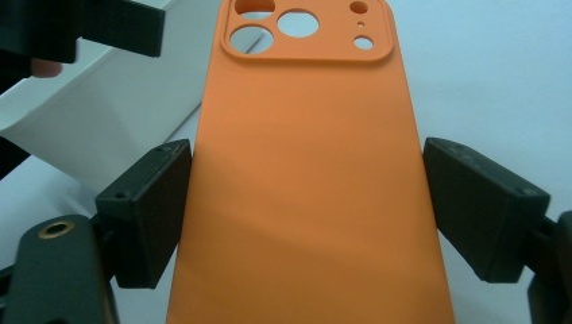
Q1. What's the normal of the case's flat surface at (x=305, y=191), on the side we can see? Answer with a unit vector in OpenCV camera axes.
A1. x=0.01, y=-0.41, z=-0.91

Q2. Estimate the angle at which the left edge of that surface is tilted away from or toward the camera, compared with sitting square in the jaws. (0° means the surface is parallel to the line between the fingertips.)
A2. 0 degrees

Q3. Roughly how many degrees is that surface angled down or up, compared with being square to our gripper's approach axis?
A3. up by 42 degrees

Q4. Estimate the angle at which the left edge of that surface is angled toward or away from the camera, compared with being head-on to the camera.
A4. toward the camera by 4 degrees

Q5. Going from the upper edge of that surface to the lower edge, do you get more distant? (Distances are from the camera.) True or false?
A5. false

